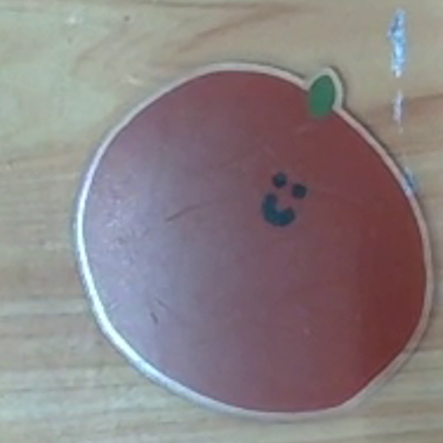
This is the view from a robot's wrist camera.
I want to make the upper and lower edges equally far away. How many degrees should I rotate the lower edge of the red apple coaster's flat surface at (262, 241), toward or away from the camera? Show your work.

Normal (right, down, forward): [-0.21, 0.04, -0.98]
Result: turn it 3 deg toward the camera

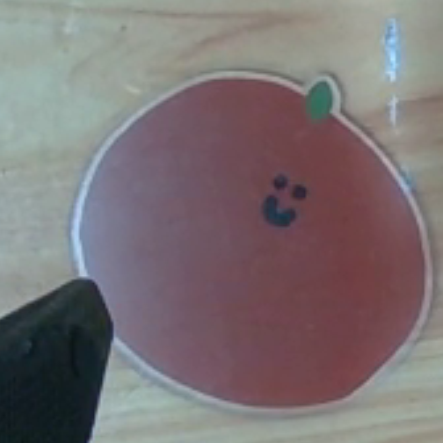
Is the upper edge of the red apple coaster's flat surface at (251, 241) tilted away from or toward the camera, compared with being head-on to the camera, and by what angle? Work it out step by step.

Normal (right, down, forward): [-0.13, 0.14, -0.98]
Result: 9 deg toward

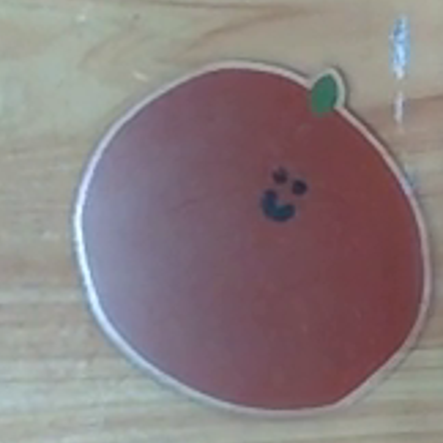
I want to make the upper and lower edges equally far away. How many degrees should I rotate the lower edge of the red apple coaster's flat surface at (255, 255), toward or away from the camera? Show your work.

Normal (right, down, forward): [-0.18, 0.04, -0.98]
Result: turn it 4 deg toward the camera

